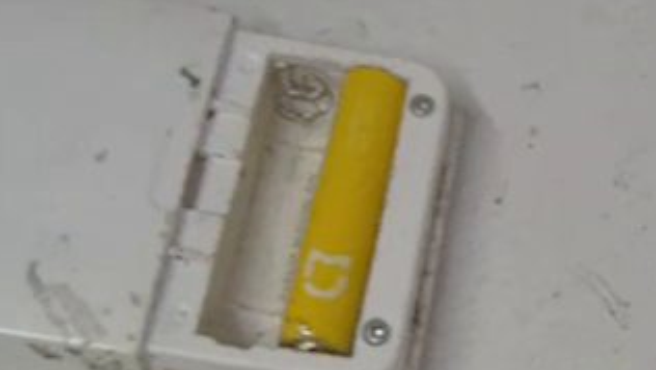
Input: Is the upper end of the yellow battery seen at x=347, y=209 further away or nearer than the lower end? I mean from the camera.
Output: further away
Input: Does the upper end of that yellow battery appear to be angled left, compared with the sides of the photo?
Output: no
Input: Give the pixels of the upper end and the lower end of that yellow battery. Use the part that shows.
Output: x=381, y=68 and x=313, y=352
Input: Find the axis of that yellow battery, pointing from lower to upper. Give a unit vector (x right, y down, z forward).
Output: (0.23, -0.86, 0.46)
